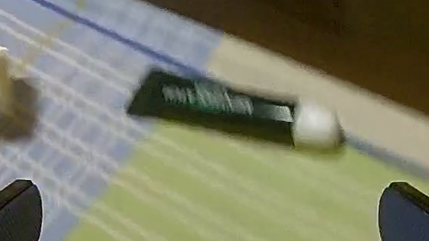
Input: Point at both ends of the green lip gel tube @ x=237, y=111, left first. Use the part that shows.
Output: x=132, y=86 and x=343, y=134
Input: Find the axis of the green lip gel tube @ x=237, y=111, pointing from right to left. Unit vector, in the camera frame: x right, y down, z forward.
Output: x=-0.89, y=-0.22, z=0.39
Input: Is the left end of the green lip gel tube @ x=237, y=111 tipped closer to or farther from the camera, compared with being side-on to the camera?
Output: Farther.
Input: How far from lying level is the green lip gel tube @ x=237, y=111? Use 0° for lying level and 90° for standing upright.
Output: 5°.
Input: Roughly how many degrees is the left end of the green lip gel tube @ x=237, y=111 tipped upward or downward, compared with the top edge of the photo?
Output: 13° up.
